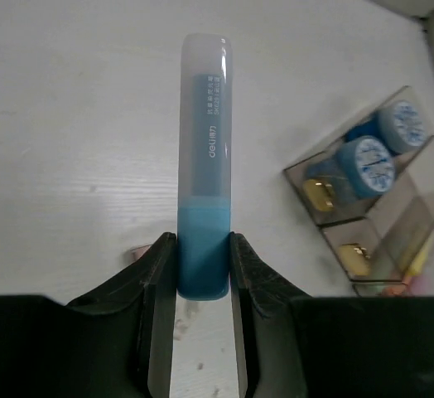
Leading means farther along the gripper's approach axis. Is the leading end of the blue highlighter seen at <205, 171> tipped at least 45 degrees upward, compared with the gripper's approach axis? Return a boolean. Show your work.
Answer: Ends: upper <208, 34>; lower <202, 299>
Axis, lower to upper (right, down, forward): [0.02, -0.99, 0.11]
Fingers: [0.00, -0.77, 0.64]
Result: False
